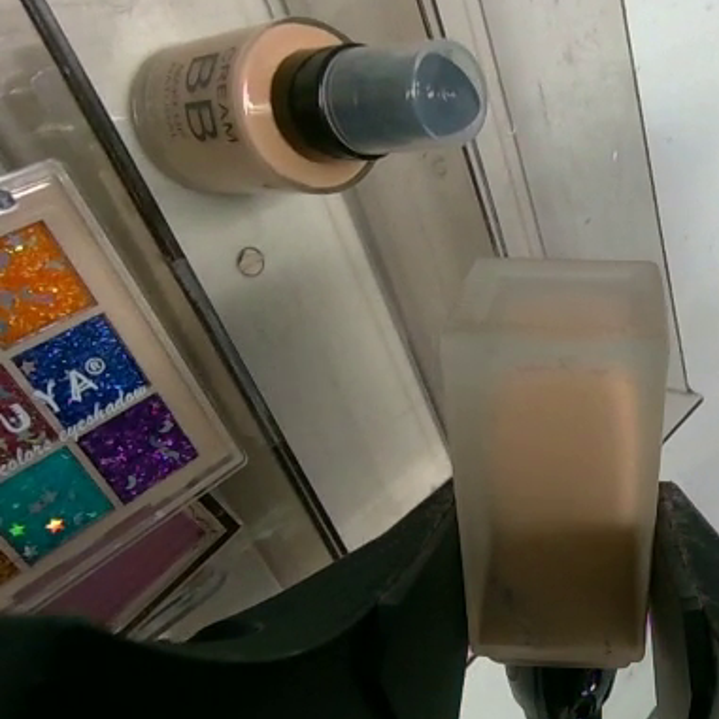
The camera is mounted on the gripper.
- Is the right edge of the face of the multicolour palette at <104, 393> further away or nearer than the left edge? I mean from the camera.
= further away
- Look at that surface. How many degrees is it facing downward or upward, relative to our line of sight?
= 12 degrees downward
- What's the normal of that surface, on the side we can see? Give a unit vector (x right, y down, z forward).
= [0.55, 0.16, -0.82]
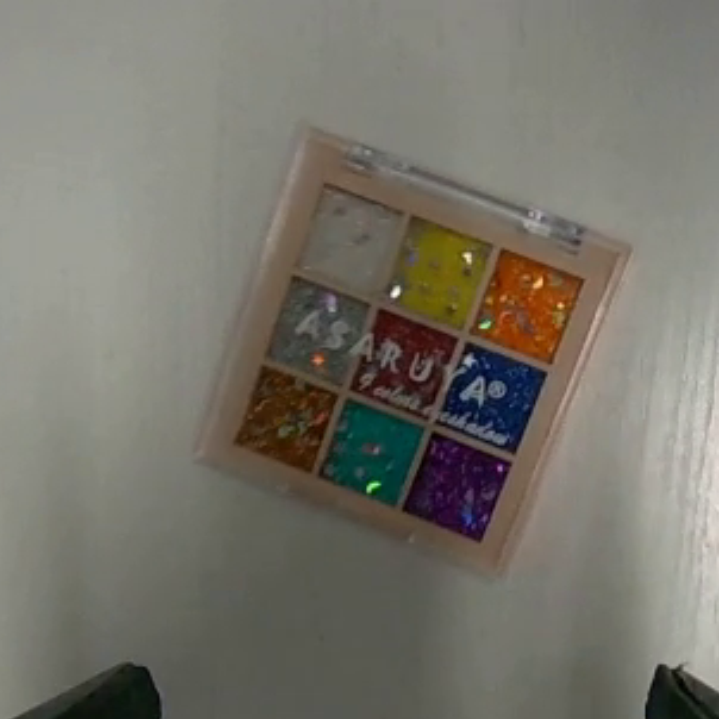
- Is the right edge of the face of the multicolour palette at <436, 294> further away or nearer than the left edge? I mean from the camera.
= nearer
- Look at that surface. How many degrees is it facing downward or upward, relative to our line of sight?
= 10 degrees upward
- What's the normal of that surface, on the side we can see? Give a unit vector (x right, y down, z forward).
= [-0.23, -0.11, -0.97]
